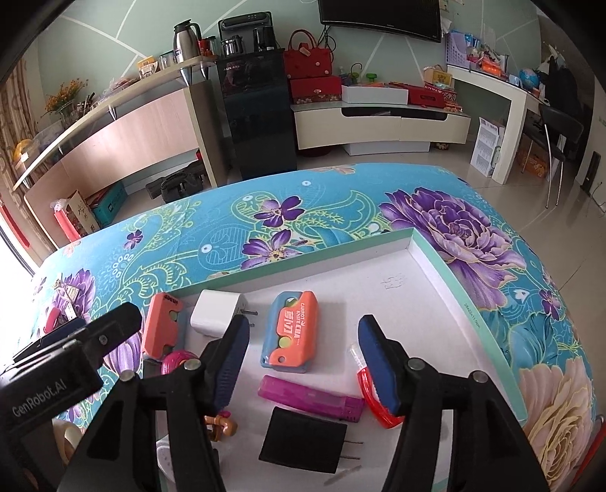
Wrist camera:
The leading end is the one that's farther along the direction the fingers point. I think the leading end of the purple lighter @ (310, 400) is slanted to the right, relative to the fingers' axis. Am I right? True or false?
false
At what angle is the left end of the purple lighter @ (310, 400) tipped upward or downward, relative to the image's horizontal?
16 degrees up
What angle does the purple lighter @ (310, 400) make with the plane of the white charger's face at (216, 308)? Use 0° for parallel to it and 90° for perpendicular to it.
0 degrees
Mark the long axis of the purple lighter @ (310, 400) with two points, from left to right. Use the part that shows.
(260, 383) and (362, 412)
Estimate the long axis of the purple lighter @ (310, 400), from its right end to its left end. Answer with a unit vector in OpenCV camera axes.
x=-0.94, y=-0.16, z=0.29
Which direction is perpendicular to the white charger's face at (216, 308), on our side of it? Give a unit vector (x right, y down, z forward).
x=-0.10, y=-0.69, z=-0.72
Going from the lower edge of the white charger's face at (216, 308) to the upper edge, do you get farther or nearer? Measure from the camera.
farther
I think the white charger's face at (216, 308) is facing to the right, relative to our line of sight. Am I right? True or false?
false
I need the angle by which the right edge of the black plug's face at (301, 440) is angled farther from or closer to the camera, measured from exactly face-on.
0 degrees
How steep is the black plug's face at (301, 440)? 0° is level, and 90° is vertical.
6 degrees
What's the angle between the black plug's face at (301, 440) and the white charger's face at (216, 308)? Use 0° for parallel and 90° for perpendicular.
7 degrees
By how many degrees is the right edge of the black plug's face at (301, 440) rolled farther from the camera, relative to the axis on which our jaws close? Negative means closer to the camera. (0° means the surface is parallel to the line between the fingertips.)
0
